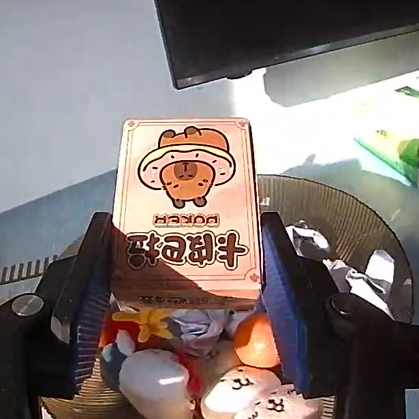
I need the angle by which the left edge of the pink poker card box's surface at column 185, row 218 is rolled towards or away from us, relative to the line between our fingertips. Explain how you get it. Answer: Normal (right, down, forward): [-0.06, -0.39, -0.92]
Line between the fingertips: [1.00, -0.01, 0.07]
Result: Away by 7 degrees.
